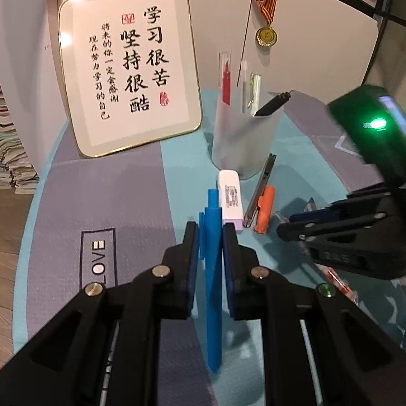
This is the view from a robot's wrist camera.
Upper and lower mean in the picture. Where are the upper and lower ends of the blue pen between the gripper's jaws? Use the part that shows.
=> (212,188) and (215,373)
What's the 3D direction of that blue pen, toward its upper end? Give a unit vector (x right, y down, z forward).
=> (0.01, -0.93, 0.38)
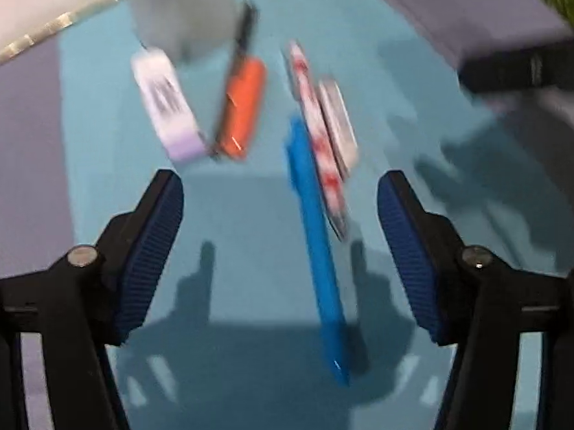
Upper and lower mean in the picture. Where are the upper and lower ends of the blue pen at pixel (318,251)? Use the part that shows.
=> (293,115) and (343,385)
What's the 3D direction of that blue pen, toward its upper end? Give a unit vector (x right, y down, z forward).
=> (-0.13, -0.90, 0.42)
